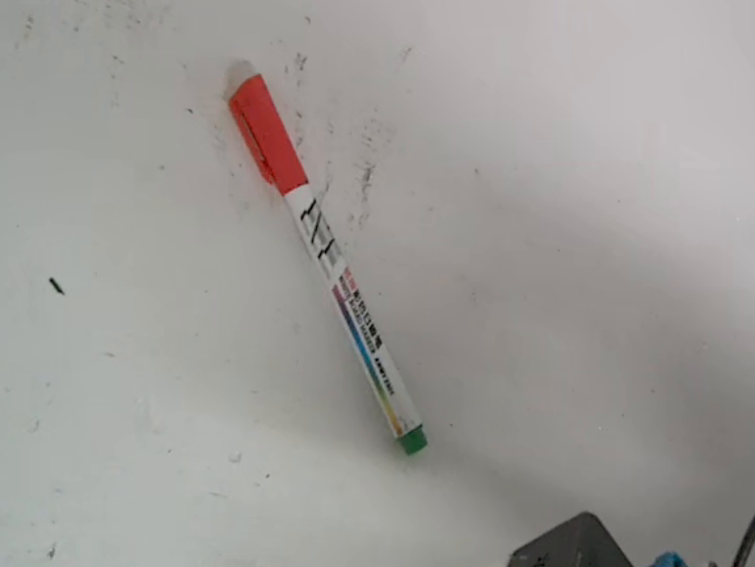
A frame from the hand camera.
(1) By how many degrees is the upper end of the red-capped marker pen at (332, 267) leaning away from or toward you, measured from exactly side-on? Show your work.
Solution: Ends: upper (239, 80); lower (421, 449)
Axis, lower to upper (right, down, forward): (-0.46, -0.89, 0.04)
Result: Away by 5 degrees
